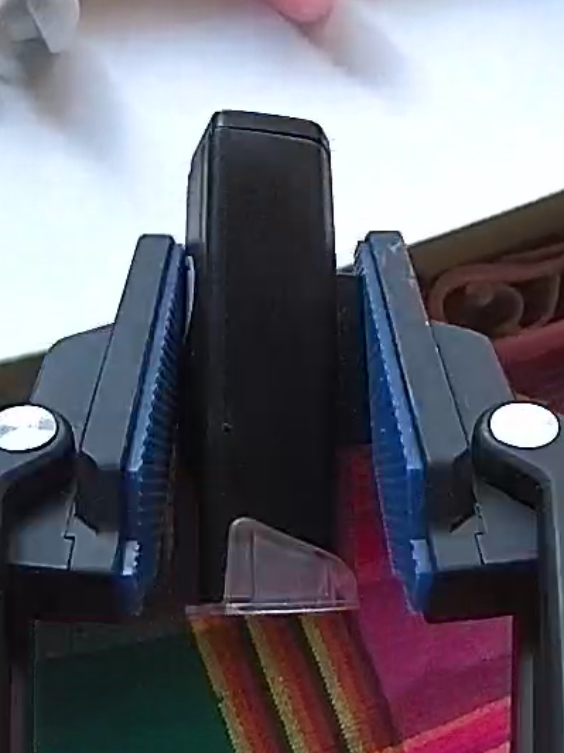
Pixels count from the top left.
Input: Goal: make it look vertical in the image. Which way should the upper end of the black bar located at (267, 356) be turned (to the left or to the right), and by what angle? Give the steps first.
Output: Ends: upper (265, 110); lower (269, 599)
Result: 0°.
